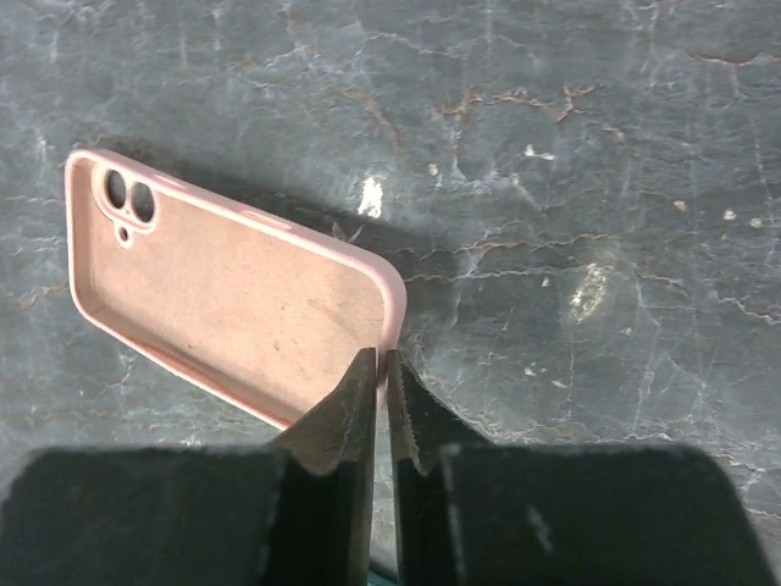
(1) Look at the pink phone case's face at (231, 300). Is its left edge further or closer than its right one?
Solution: further
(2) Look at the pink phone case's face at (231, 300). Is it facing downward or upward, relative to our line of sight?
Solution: down
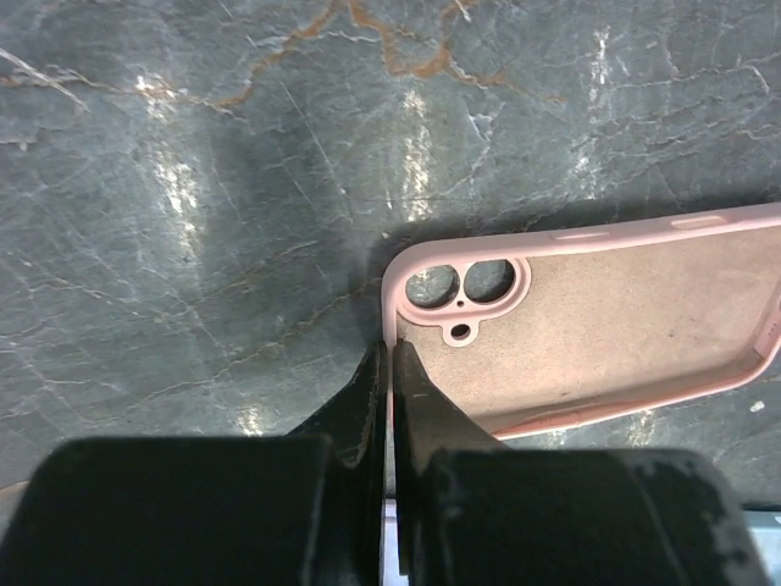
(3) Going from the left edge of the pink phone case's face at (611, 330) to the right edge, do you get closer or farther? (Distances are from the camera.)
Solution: farther
